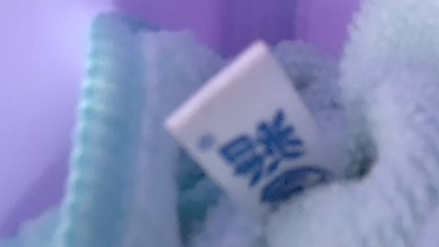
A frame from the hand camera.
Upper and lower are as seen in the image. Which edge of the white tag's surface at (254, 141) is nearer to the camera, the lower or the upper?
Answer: Upper
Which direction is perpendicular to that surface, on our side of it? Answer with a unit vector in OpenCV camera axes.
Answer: x=0.06, y=0.50, z=-0.86
